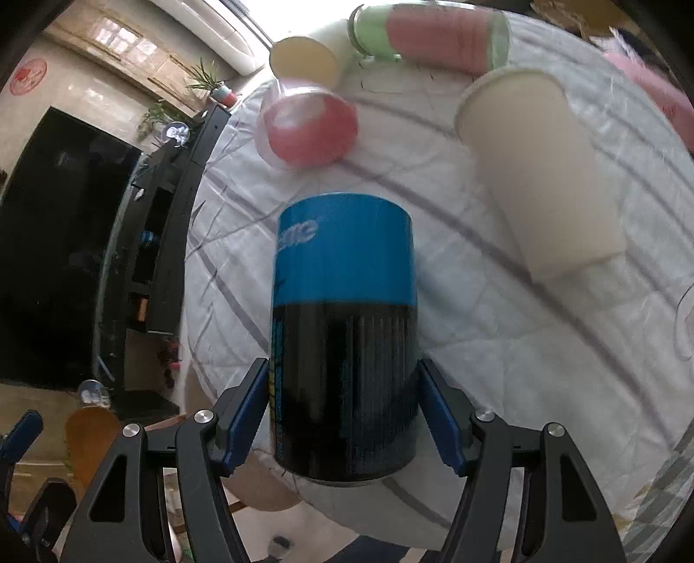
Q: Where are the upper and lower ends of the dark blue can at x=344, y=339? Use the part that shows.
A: x=346, y=193 and x=342, y=484
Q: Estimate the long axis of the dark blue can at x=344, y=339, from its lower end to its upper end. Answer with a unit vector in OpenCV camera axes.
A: x=0.01, y=-0.98, z=0.22
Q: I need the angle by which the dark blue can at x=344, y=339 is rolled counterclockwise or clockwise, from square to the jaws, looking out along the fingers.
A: Clockwise by 1 degree.
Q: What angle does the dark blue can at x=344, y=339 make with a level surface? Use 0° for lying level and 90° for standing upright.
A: 1 degree.
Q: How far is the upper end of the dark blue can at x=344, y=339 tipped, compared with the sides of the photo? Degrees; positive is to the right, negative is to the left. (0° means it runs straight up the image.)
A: 1
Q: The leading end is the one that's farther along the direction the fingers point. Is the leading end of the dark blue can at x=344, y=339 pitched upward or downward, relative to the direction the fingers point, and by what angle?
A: Upward by 66 degrees.
